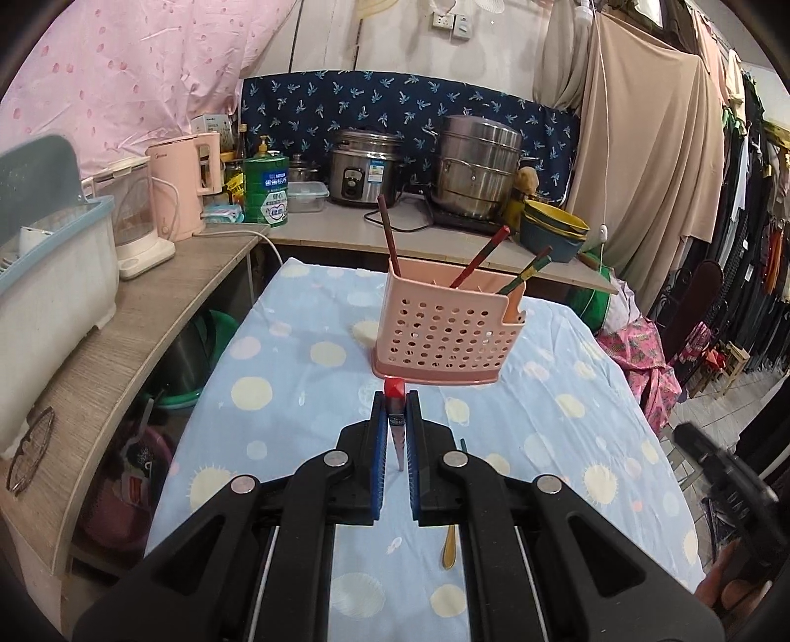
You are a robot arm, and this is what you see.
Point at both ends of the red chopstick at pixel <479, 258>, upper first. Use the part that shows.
<508, 227> and <451, 288>
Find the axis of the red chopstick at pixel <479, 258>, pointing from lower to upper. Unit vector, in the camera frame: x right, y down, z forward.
(0.42, -0.51, -0.75)
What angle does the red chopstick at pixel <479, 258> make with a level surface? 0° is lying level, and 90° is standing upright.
66°
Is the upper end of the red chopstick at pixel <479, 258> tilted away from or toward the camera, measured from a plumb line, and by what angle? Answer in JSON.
{"direction": "toward", "degrees": 11}
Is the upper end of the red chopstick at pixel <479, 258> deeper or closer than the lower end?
closer
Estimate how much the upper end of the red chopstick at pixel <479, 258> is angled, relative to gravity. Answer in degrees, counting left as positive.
-22
